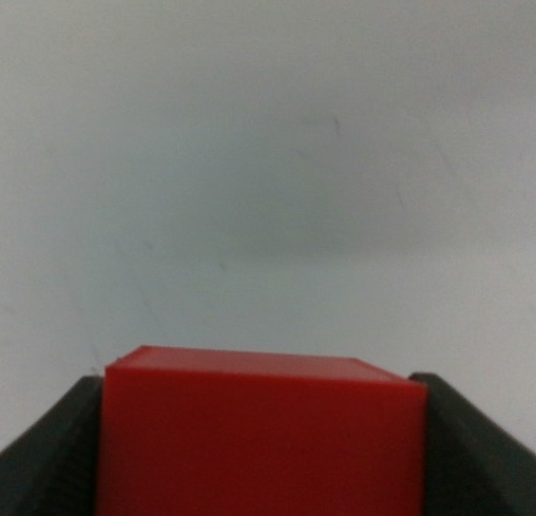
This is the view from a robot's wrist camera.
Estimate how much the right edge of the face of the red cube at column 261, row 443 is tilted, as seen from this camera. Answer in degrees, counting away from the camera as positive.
7

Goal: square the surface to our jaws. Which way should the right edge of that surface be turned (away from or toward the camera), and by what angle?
Turn it 3 degrees toward the camera

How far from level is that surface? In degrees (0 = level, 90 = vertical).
3 degrees

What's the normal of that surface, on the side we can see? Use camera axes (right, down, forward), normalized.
[0.13, -0.11, -0.99]

